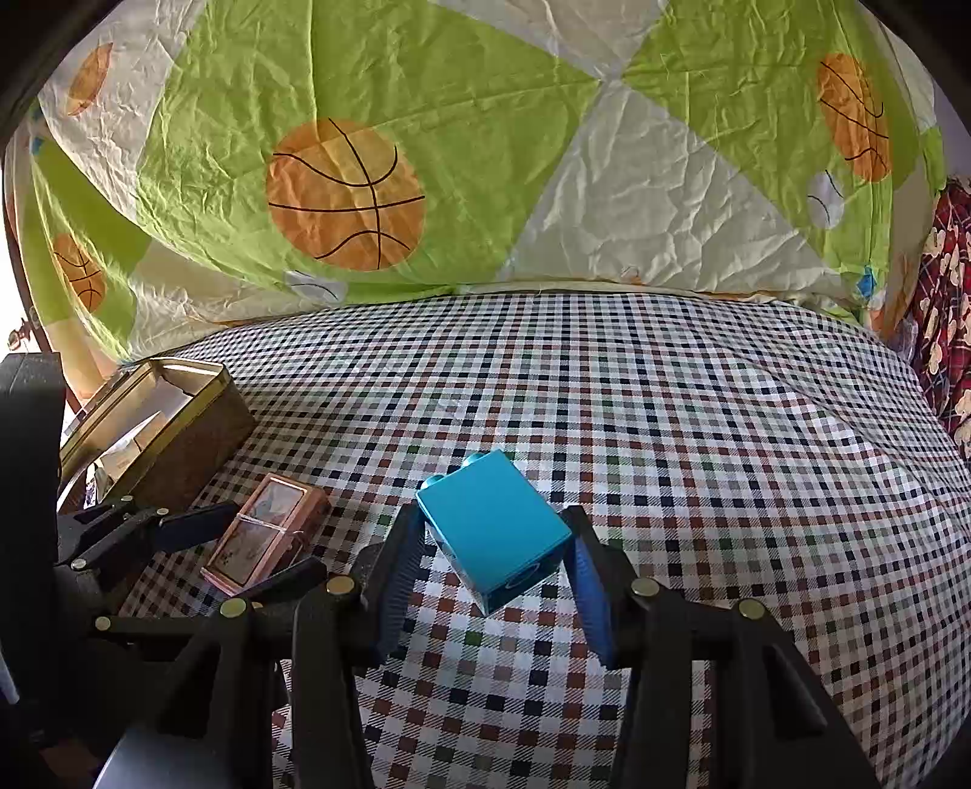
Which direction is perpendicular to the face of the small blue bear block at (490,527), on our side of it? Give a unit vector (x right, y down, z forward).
[-0.03, -0.71, -0.71]
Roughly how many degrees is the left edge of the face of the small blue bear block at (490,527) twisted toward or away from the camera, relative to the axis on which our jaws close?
away from the camera by 2 degrees
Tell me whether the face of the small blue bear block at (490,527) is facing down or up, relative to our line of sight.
up
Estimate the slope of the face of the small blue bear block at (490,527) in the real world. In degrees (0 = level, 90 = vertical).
8 degrees
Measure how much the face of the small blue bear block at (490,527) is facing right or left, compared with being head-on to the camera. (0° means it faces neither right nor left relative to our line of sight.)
left by 2 degrees
